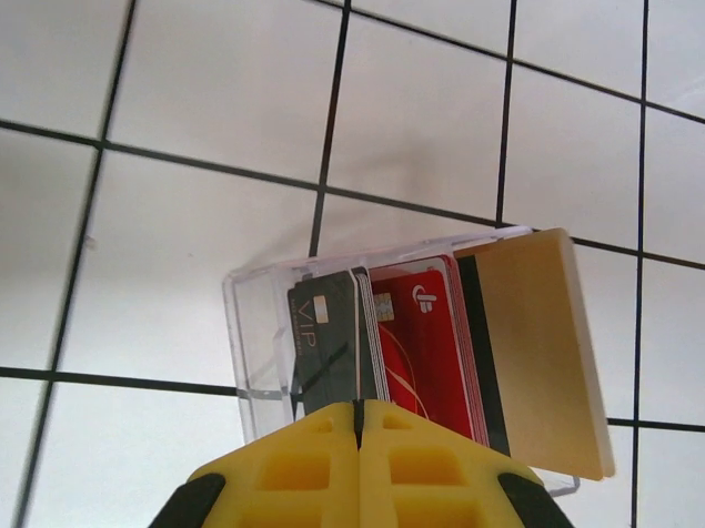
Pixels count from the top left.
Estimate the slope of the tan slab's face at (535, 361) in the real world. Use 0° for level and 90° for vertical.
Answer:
58°.
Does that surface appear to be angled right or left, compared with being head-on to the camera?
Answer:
Left.
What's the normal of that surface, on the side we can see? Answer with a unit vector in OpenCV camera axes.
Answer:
x=-0.66, y=0.06, z=-0.75
